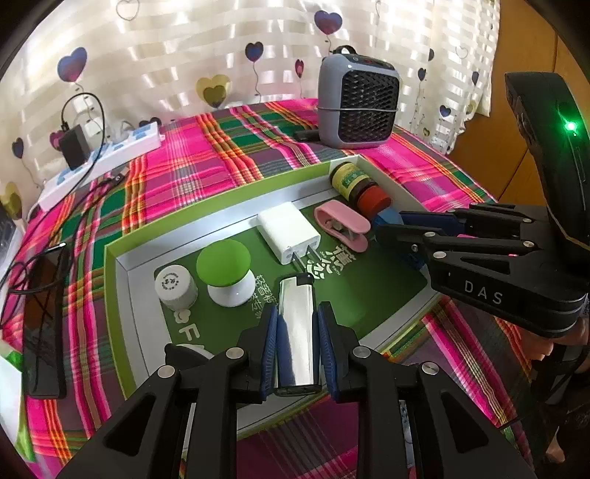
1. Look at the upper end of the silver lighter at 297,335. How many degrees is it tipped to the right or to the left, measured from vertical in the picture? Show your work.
Ends: upper 294,273; lower 299,396
Result: Left by 2 degrees.
